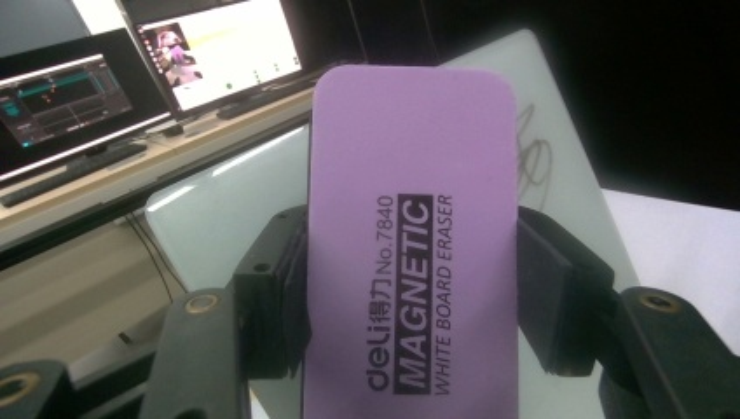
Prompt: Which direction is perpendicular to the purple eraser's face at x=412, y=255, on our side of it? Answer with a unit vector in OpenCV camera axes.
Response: x=0.09, y=-0.04, z=-0.99

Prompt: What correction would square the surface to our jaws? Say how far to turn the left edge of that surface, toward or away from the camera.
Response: turn it away from the camera by 5°

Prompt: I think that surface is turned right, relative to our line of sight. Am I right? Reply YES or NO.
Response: YES

